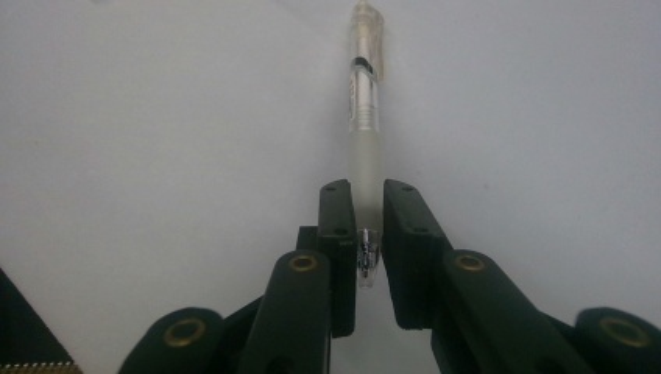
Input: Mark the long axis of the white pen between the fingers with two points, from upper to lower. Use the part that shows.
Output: 364,0 and 368,286
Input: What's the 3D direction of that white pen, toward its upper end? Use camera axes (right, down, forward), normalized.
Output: x=0.04, y=-0.85, z=0.52
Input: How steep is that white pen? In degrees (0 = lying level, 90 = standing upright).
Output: 12°.
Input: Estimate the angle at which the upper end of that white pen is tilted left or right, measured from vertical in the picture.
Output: Left by 1°.
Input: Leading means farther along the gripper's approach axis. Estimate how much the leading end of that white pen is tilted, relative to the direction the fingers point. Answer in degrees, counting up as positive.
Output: 41
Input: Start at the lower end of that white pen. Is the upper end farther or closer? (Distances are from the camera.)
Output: Farther.
